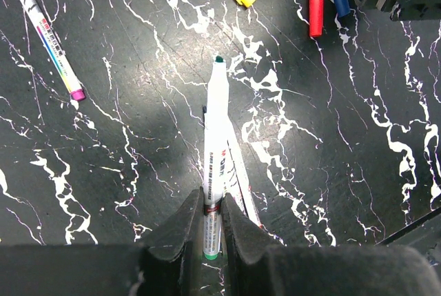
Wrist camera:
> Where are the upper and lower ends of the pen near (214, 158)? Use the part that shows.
(219, 56) and (210, 259)
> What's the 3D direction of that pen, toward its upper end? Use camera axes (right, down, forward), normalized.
(0.05, -0.83, -0.55)
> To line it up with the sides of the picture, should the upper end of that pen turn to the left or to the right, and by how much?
Turn it left by 3°.
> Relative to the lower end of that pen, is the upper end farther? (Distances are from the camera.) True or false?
False.
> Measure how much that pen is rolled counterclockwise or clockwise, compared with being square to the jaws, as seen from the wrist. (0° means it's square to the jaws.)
CW by 2°.
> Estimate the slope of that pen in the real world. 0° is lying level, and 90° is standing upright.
24°.
